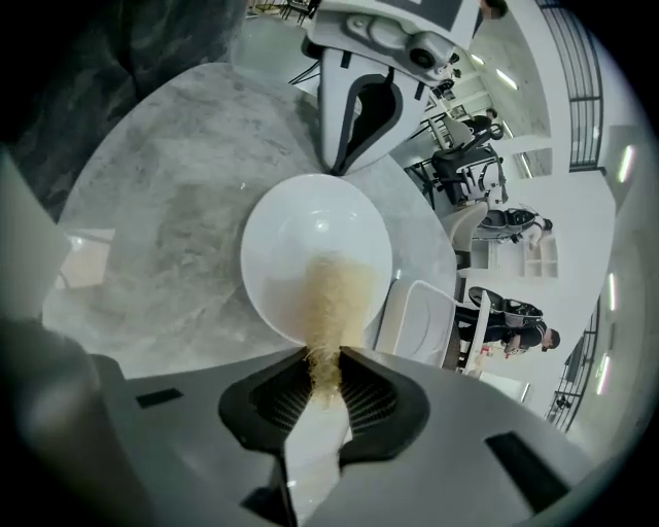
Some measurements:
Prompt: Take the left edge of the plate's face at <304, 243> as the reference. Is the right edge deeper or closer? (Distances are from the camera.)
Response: Deeper.

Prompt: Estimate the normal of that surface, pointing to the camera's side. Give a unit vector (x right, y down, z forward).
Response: x=0.51, y=-0.01, z=-0.86

